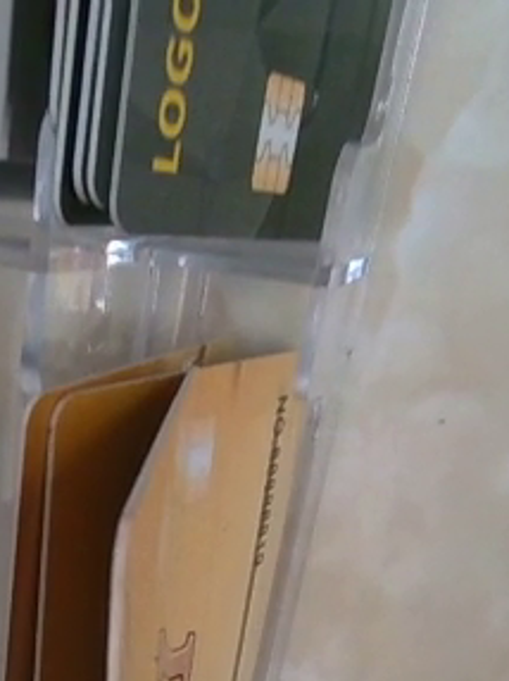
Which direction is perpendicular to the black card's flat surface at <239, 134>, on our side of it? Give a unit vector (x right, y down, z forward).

(0.83, 0.19, -0.52)

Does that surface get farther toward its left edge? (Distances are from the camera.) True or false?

false

